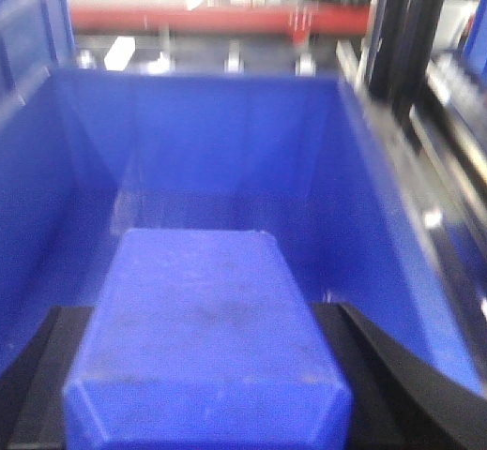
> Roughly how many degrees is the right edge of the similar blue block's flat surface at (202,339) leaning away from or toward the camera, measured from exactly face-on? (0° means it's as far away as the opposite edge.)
away by 2°
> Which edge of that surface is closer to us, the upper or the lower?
lower
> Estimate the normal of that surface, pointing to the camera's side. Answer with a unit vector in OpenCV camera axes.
x=0.06, y=-0.92, z=-0.39
